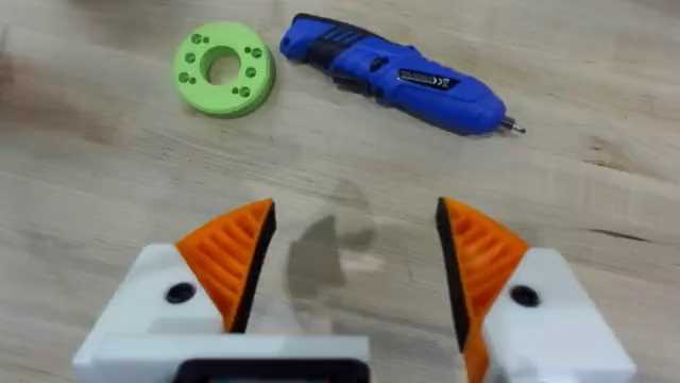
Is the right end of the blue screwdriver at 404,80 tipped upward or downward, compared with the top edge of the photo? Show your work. Ends: right 525,132; left 285,29
Result: down
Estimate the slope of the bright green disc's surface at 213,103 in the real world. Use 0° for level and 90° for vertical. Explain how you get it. Normal (right, down, forward): (-0.02, -0.11, -0.99)
Up: (-0.03, -0.11, -0.99)
Result: 0°
